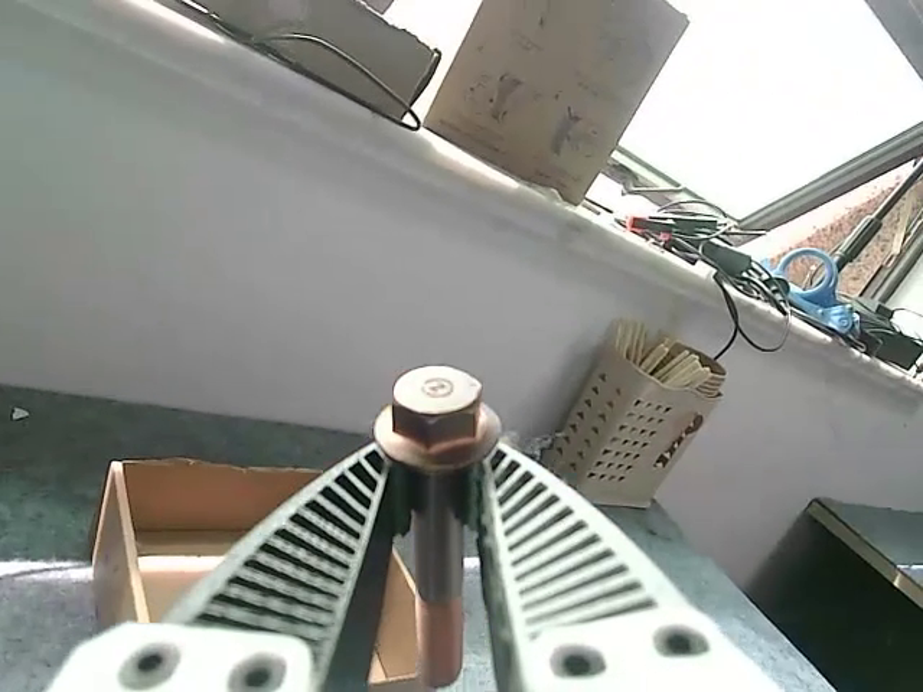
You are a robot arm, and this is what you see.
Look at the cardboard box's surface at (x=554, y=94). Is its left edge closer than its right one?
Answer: Yes.
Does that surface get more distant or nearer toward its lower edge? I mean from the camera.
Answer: More distant.
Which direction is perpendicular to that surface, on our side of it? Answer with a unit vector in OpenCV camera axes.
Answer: (0.30, 0.53, -0.80)
